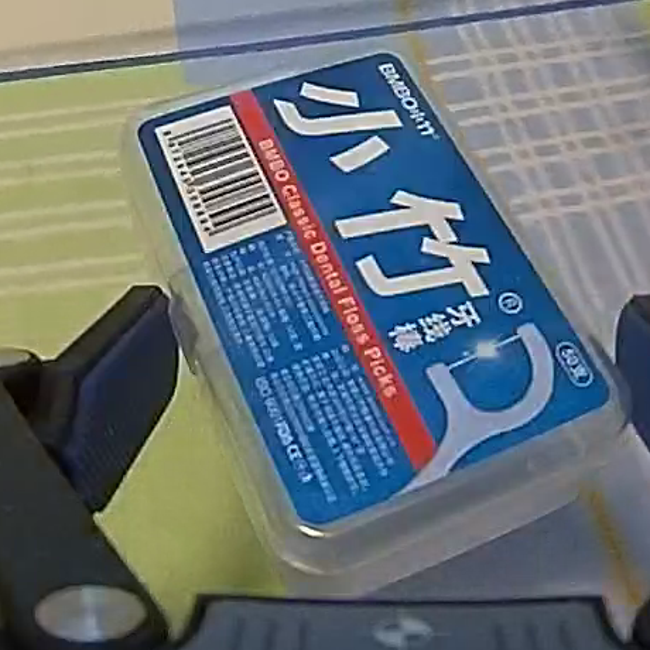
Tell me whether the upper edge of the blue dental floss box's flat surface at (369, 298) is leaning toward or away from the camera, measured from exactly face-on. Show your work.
Normal (right, down, forward): [0.00, -0.48, -0.88]
Result: away
